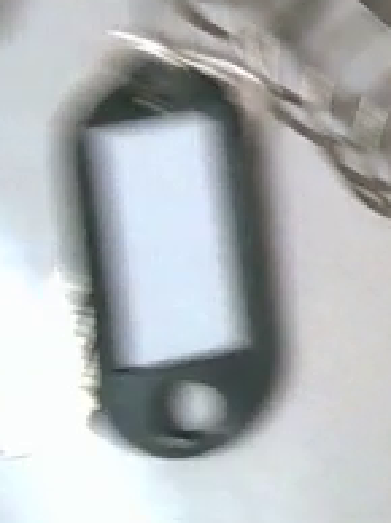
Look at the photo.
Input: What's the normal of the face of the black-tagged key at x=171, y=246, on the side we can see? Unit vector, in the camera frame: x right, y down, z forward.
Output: x=-0.35, y=-0.13, z=-0.93
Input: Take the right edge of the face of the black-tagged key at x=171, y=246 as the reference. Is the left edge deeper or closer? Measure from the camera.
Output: deeper
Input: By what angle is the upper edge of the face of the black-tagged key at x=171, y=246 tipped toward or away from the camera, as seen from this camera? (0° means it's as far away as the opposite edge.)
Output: 9 degrees away from the camera
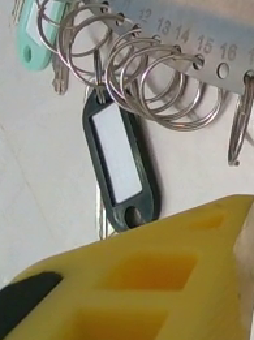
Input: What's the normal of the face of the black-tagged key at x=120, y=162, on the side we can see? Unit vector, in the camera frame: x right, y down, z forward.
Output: x=-0.78, y=0.08, z=-0.62
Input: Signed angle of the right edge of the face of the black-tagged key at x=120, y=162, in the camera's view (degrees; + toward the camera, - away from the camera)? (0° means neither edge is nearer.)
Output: 52
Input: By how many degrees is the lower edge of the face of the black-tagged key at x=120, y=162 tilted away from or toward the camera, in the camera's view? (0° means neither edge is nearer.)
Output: 6 degrees away from the camera
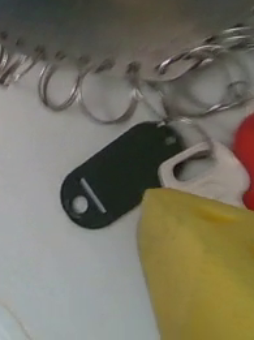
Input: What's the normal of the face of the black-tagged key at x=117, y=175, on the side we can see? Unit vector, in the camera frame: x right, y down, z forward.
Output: x=-0.18, y=-0.16, z=-0.97
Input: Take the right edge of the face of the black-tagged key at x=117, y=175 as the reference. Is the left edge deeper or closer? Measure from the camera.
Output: deeper
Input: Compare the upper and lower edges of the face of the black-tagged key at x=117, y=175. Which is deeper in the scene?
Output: the upper edge
